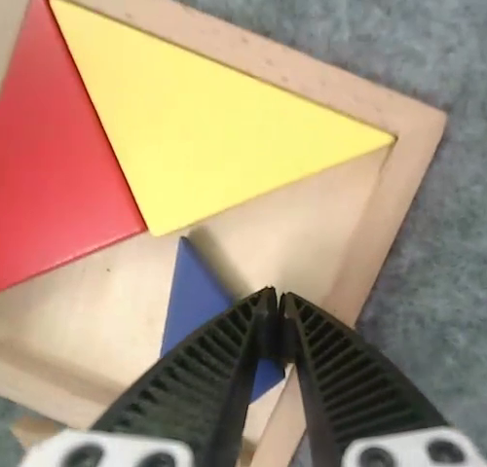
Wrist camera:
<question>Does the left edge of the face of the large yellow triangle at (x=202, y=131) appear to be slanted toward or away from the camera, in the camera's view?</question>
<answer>away</answer>
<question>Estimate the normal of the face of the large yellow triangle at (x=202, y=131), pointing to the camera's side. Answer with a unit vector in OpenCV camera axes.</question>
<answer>x=-0.21, y=0.12, z=-0.97</answer>
